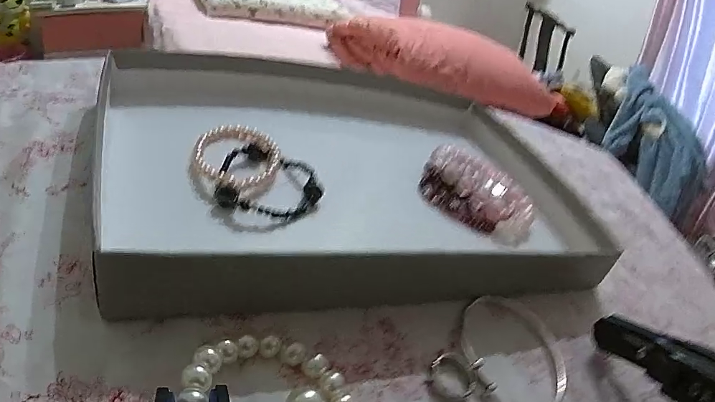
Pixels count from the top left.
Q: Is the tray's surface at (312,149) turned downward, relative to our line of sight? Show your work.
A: Normal (right, down, forward): [0.33, -0.78, -0.53]
Result: no
